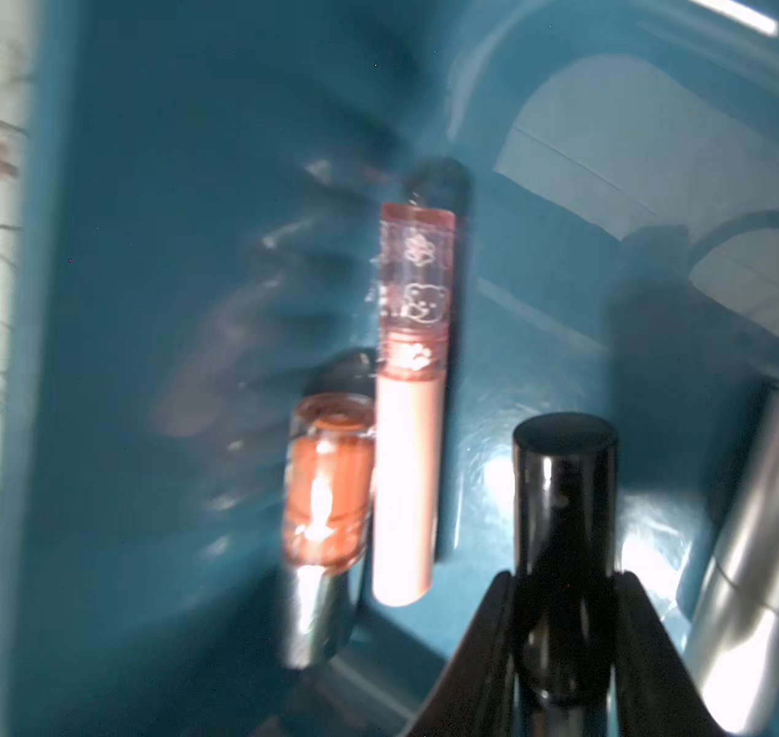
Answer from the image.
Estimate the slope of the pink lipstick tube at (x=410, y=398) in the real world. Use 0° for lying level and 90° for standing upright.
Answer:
0°
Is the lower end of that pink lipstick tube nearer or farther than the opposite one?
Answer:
farther
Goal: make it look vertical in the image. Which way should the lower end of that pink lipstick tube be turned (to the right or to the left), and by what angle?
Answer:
turn it right by 2°
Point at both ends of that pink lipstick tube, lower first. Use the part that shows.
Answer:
(x=401, y=605) and (x=418, y=206)
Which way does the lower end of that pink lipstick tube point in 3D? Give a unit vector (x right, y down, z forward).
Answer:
[-0.03, 0.95, 0.30]
